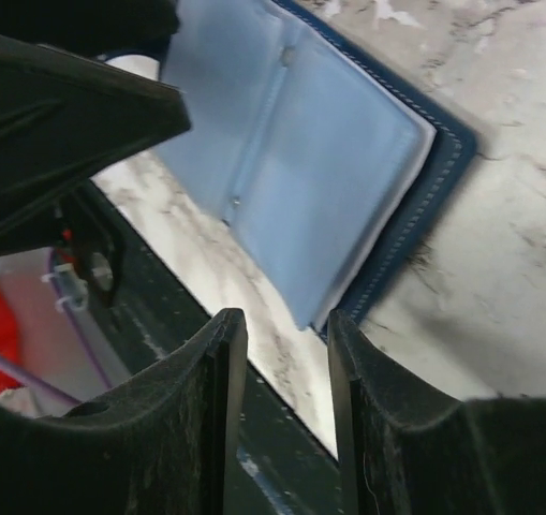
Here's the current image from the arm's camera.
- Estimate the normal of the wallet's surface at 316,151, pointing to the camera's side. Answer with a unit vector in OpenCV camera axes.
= [-0.78, 0.22, -0.59]
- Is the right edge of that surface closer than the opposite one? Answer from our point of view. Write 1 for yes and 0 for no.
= 1
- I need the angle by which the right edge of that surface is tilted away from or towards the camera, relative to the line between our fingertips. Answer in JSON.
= {"direction": "towards", "degrees": 47}
